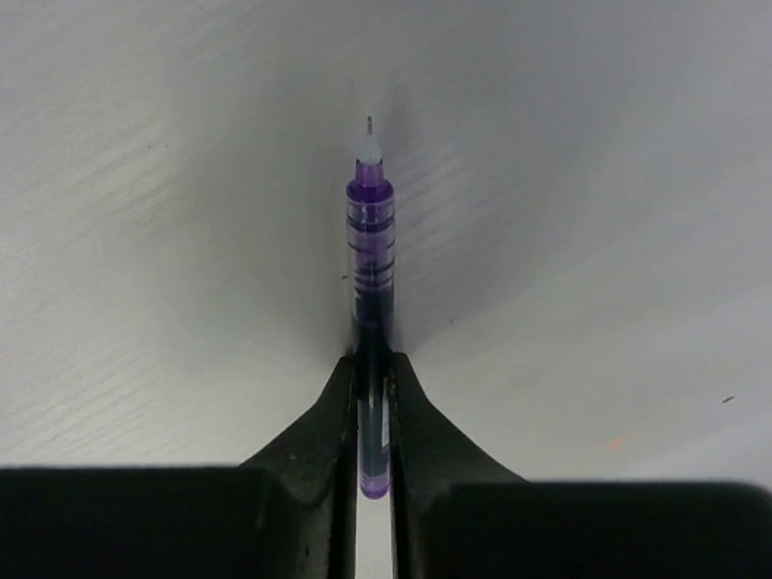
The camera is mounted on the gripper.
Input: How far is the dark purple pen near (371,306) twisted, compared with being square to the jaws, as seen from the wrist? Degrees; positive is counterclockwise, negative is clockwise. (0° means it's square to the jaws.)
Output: 0
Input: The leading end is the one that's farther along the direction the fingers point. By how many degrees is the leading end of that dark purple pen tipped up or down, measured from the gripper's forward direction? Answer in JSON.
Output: {"direction": "up", "degrees": 75}
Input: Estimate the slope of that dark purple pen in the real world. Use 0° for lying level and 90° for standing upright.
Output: 5 degrees
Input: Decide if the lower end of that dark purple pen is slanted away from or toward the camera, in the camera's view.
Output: away
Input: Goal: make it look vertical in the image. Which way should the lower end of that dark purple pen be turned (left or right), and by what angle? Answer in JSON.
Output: {"turn": "none", "degrees": 0}
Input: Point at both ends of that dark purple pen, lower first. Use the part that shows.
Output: (373,497) and (369,117)
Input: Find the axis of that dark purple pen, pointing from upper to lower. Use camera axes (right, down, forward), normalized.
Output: (-0.01, 0.82, 0.57)
